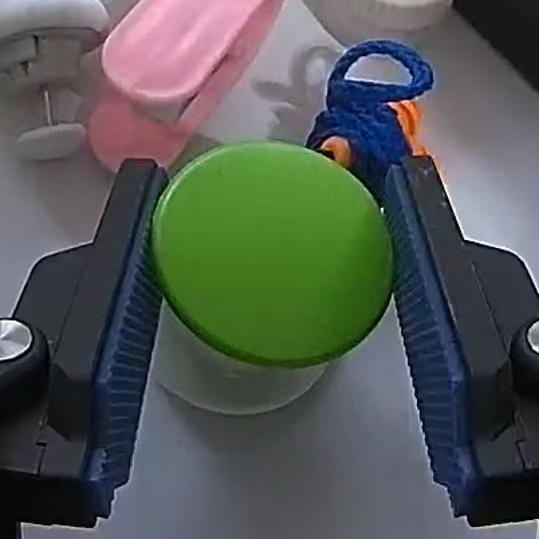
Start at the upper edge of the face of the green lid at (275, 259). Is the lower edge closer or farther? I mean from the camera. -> closer
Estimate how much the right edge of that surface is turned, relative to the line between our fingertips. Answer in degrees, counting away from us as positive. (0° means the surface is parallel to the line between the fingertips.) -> 10
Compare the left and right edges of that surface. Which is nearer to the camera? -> left
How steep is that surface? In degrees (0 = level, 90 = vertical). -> 3 degrees
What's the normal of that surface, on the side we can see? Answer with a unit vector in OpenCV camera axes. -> (0.19, -0.35, -0.92)
